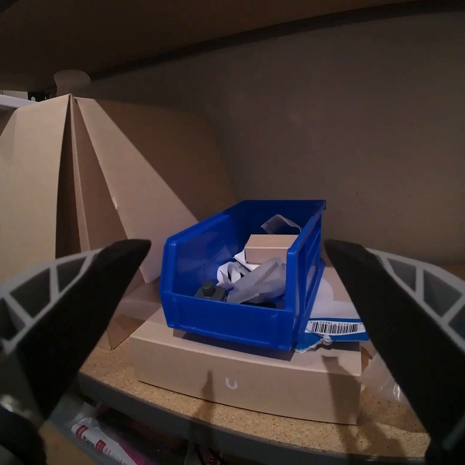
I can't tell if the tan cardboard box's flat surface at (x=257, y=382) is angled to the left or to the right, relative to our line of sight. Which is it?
left
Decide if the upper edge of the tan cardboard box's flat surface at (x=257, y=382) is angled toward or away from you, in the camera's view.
toward
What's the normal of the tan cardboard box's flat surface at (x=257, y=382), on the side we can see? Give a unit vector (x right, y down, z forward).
x=-0.36, y=0.23, z=-0.90
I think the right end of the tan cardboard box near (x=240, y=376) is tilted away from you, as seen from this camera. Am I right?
no
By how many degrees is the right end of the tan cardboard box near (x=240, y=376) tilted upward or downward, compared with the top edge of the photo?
down by 11°
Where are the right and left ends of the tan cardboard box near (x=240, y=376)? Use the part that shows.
(x=360, y=393) and (x=126, y=347)
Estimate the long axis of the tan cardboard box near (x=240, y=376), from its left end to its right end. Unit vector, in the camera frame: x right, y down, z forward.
x=0.93, y=0.04, z=-0.37
